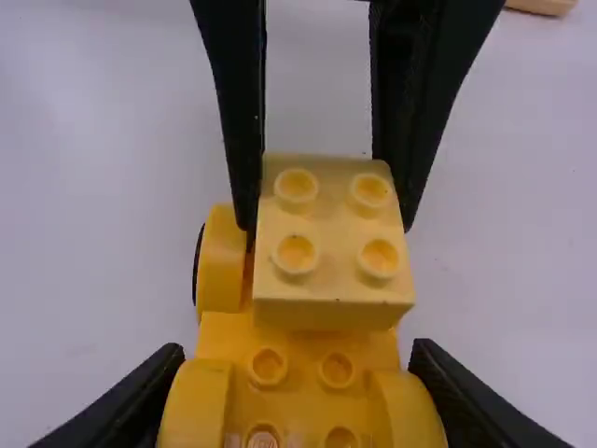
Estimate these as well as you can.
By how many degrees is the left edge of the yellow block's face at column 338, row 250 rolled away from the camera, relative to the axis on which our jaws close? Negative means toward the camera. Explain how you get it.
Normal (right, down, forward): x=0.11, y=-0.53, z=-0.84
Line between the fingertips: x=1.00, y=-0.01, z=-0.01
Result: -7
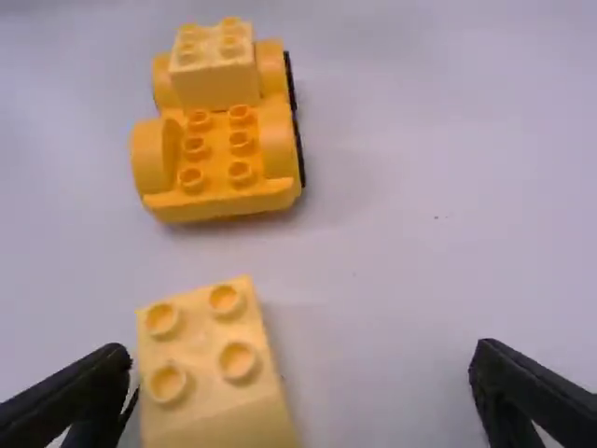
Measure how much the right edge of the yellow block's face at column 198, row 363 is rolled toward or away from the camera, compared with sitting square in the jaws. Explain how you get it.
Normal (right, down, forward): x=-0.07, y=-0.63, z=-0.77
Line between the fingertips: x=1.00, y=-0.01, z=-0.01
Result: 3° toward
